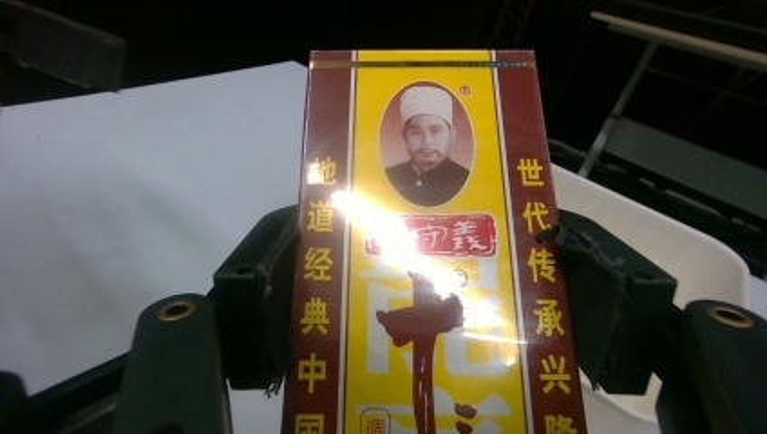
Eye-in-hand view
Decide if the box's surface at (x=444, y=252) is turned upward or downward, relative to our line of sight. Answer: Up.
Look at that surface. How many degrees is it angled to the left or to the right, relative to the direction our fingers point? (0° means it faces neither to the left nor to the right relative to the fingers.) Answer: 1 deg left.
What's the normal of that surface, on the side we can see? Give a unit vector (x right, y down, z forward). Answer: (-0.01, -0.29, -0.96)
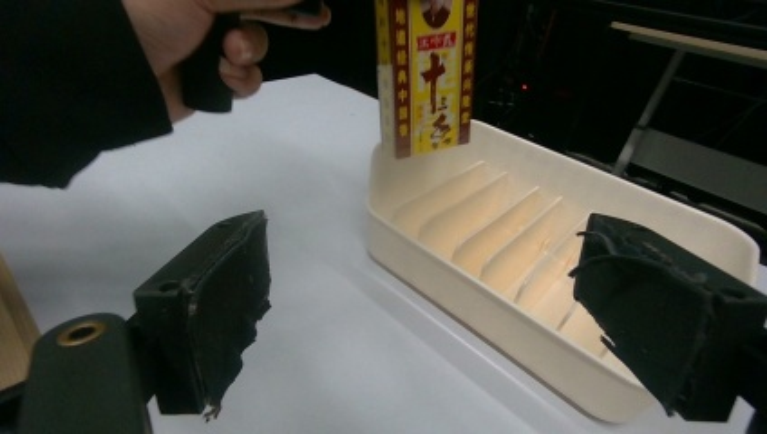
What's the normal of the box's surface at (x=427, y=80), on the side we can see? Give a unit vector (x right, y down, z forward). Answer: (0.45, 0.47, -0.76)
